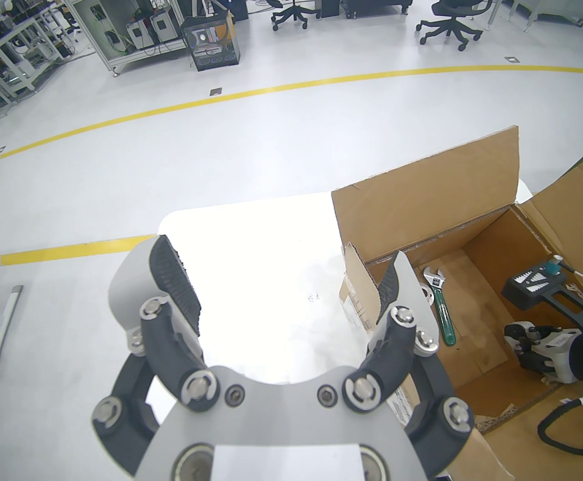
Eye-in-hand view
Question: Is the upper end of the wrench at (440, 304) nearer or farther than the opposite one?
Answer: farther

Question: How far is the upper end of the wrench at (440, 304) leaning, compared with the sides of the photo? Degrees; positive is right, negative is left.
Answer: -14

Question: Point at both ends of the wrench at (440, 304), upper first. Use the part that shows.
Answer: (431, 266) and (450, 345)

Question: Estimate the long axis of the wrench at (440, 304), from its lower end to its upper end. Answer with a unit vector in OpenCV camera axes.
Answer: [0.01, -0.90, 0.43]

